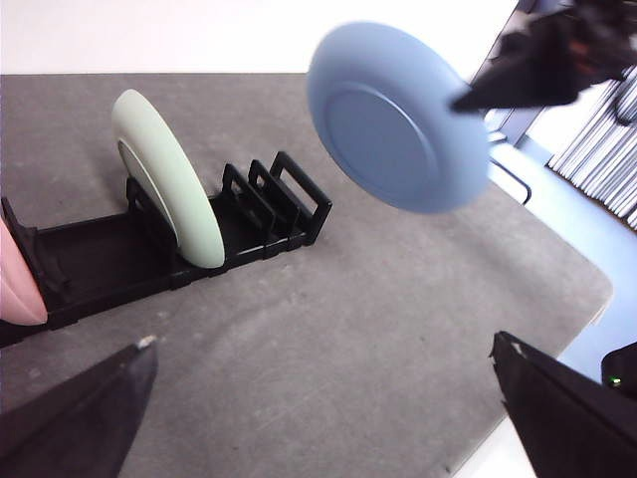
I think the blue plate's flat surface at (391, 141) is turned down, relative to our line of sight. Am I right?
yes

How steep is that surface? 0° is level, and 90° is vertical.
64 degrees

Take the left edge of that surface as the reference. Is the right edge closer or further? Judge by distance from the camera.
closer

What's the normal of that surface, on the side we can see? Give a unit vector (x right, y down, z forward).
[-0.63, 0.67, -0.39]

